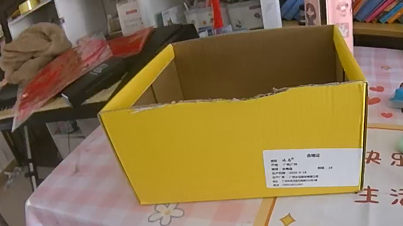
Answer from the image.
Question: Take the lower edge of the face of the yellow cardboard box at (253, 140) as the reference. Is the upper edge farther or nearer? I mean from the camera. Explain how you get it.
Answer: Normal (right, down, forward): x=-0.23, y=0.47, z=-0.85
Result: nearer

